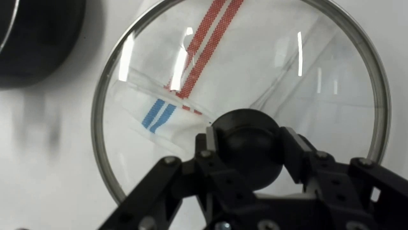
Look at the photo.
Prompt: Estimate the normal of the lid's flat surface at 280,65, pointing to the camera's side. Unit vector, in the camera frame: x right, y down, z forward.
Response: (-0.01, 0.21, -0.98)

